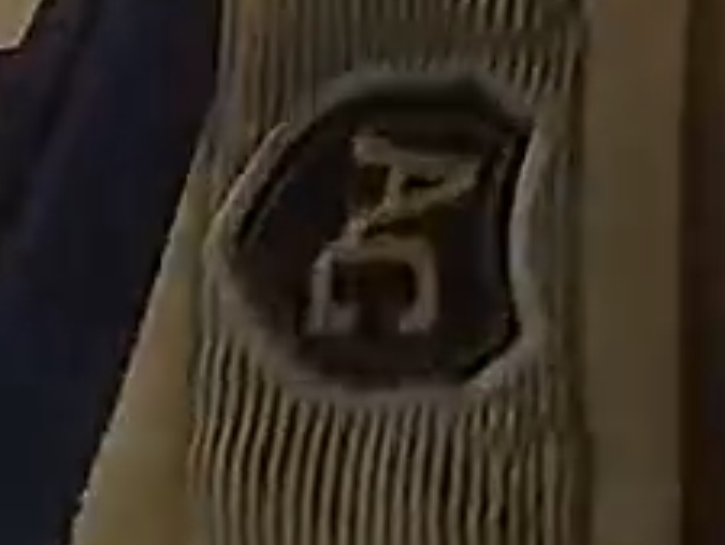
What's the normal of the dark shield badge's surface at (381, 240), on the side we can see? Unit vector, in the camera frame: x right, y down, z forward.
[-0.55, -0.18, -0.82]
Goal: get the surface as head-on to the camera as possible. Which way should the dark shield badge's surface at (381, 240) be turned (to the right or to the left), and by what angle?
turn it 34 deg right
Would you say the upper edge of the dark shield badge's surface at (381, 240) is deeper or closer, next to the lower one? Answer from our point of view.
deeper
